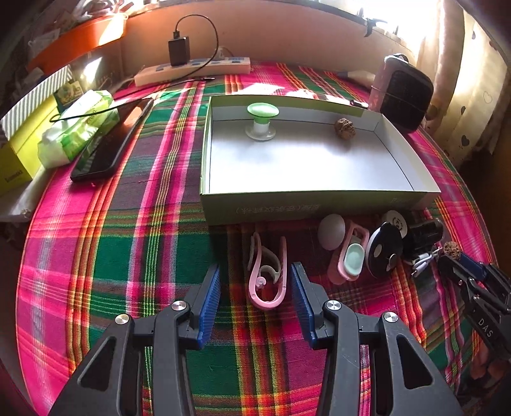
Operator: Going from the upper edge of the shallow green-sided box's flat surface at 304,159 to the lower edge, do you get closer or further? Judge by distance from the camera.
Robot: Closer.
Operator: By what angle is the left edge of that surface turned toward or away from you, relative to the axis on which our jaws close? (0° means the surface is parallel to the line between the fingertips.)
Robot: Toward by 4 degrees.
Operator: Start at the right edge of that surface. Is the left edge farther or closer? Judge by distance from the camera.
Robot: Closer.
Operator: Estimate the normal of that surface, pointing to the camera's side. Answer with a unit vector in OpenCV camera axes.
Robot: (0.08, -0.54, -0.84)
